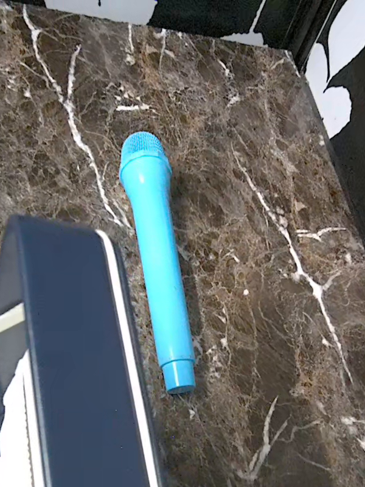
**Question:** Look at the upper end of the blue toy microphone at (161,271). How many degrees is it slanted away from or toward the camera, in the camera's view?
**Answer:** Away by 30°.

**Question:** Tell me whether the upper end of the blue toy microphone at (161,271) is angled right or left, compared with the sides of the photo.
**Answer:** Left.

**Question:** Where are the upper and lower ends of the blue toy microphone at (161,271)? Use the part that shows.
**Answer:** (138,131) and (182,393)

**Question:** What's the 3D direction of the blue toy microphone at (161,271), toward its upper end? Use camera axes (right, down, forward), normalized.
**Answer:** (-0.17, -0.85, 0.51)

